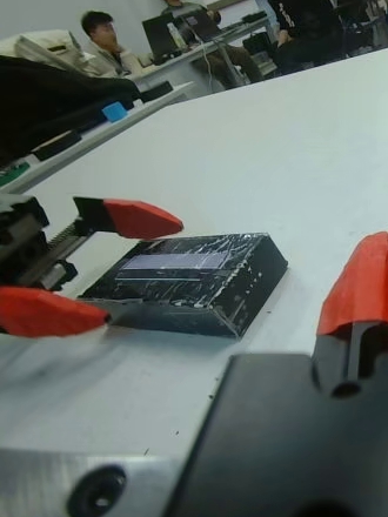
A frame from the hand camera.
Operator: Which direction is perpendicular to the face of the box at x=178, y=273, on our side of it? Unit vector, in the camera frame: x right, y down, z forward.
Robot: x=-0.56, y=-0.71, z=-0.42
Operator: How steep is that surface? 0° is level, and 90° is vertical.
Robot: 2 degrees
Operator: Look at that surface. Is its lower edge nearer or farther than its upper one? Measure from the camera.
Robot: nearer
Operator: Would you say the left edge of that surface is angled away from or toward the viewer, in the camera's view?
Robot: away
